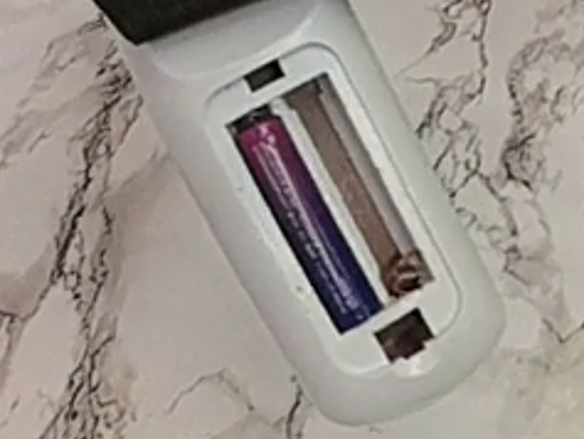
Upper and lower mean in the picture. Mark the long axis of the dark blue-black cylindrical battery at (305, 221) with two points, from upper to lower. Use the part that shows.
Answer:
(251, 117) and (362, 323)
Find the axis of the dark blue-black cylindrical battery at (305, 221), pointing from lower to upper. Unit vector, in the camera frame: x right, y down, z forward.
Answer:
x=-0.48, y=-0.88, z=-0.06
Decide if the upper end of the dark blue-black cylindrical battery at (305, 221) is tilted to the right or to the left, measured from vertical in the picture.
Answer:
to the left
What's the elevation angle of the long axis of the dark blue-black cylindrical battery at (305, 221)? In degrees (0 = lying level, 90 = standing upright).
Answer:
34 degrees
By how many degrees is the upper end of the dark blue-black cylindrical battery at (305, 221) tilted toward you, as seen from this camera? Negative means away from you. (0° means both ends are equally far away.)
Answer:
4
